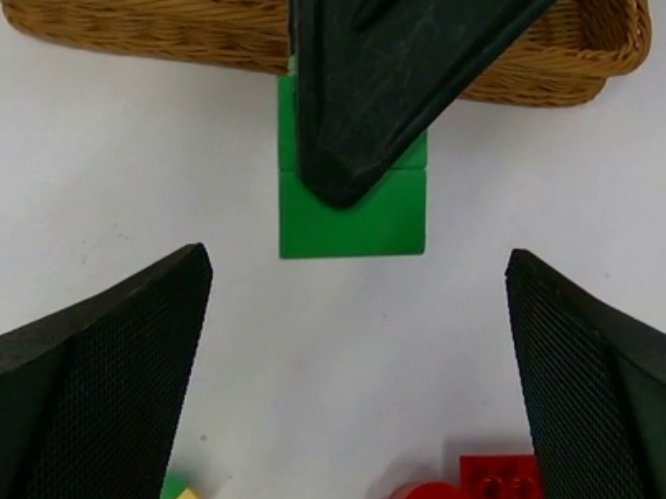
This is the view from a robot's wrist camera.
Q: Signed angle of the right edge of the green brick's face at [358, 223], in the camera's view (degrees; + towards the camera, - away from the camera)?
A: -8
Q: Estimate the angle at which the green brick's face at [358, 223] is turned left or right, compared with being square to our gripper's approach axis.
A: Right by 13°
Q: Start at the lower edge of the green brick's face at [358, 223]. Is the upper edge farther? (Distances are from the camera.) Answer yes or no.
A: No
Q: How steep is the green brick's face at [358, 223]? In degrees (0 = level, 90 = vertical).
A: 34°
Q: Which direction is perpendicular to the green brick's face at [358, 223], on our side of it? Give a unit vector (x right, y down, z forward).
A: [0.10, 0.28, -0.96]
